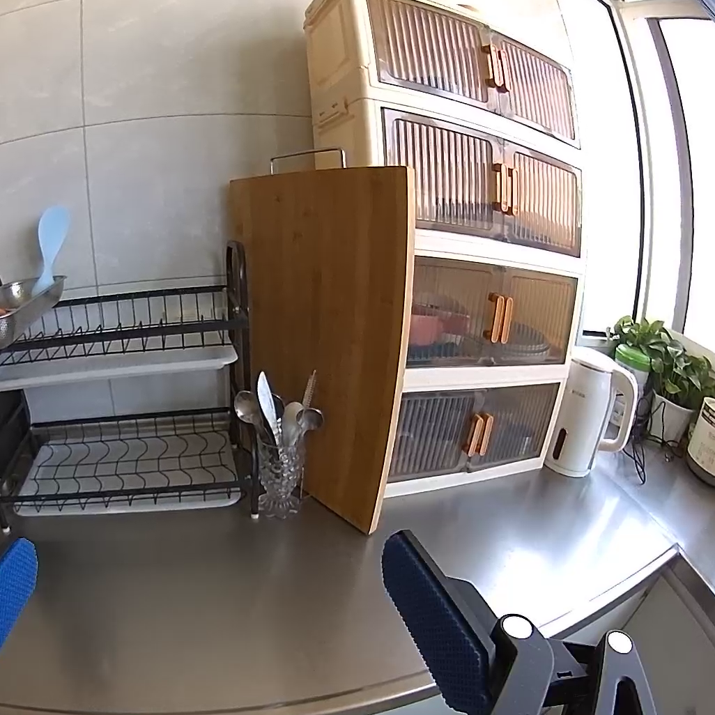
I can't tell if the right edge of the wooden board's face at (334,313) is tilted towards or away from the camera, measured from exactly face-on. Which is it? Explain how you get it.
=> Normal (right, down, forward): [-0.64, 0.18, -0.75]
Result: towards
